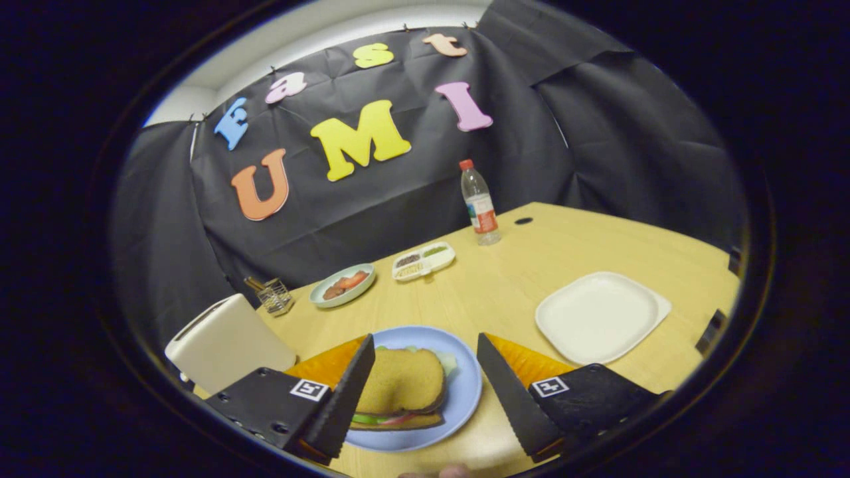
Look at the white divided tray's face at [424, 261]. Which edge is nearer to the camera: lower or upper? Lower
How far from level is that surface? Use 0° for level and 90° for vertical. 1°
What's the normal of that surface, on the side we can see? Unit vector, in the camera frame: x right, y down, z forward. [-0.36, -0.89, -0.29]
